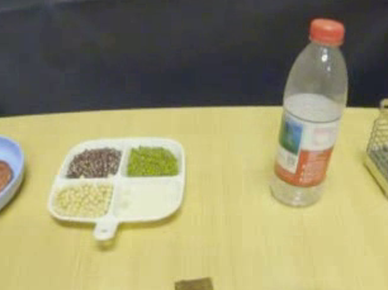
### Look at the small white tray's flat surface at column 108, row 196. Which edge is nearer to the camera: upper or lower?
lower

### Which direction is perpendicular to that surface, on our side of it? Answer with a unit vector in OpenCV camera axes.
x=0.01, y=-0.82, z=-0.57

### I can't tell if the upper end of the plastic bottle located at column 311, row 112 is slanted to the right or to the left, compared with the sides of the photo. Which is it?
right

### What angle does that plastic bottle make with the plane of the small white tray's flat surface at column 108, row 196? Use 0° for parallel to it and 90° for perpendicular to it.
83 degrees

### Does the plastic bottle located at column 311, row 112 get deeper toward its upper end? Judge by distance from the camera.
nope

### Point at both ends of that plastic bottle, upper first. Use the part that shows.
column 328, row 19 and column 289, row 205

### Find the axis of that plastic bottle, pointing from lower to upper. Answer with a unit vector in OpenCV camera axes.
x=0.04, y=-0.88, z=-0.46

